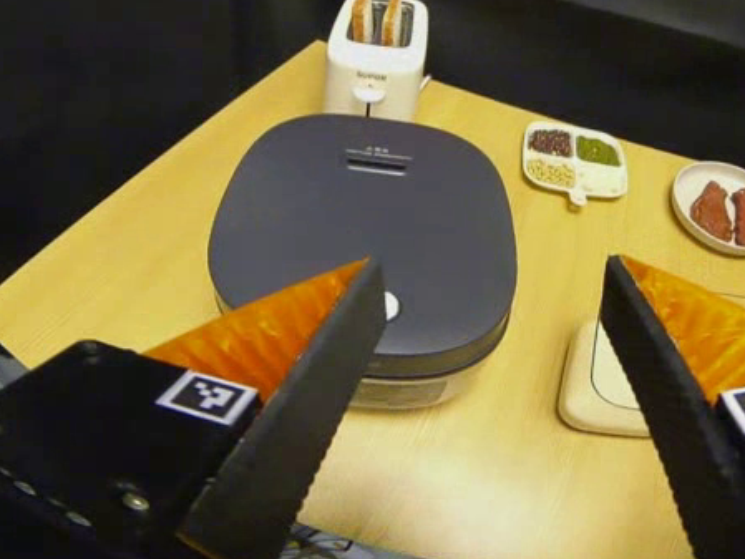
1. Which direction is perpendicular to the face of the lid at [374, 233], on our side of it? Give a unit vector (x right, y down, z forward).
(0.05, -0.51, -0.86)
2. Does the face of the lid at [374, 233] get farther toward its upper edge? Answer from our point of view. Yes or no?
yes
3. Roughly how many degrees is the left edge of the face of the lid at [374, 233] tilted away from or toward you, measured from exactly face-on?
toward me by 5°
